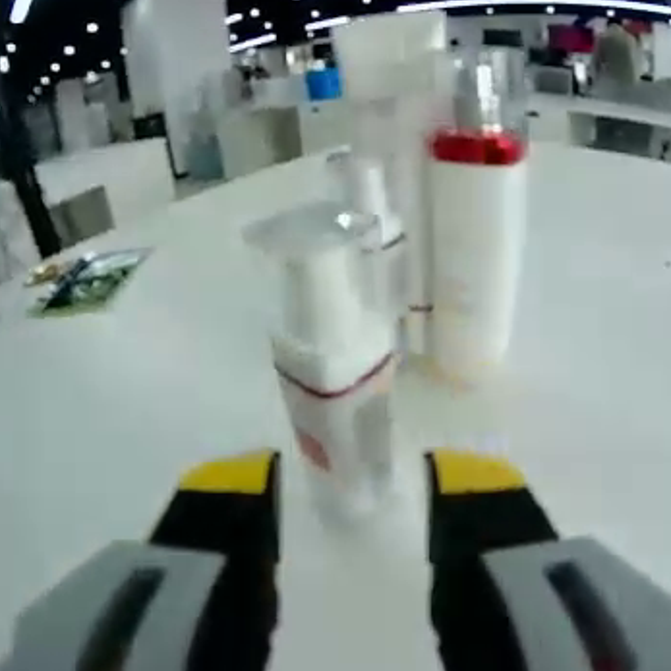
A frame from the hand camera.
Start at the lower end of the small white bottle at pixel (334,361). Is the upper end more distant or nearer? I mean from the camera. Nearer
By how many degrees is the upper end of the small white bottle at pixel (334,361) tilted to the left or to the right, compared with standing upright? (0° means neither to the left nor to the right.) To the right by 2 degrees
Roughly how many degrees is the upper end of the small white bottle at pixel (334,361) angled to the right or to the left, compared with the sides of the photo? To the left by 7 degrees
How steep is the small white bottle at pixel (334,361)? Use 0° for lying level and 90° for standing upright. 85 degrees
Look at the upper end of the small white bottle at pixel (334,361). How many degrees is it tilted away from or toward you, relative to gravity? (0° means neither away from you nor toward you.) Away from me by 5 degrees
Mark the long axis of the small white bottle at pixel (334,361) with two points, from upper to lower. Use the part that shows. (315,203) and (355,517)
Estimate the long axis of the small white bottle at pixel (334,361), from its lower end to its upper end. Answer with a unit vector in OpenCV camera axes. x=-0.10, y=-0.86, z=-0.51
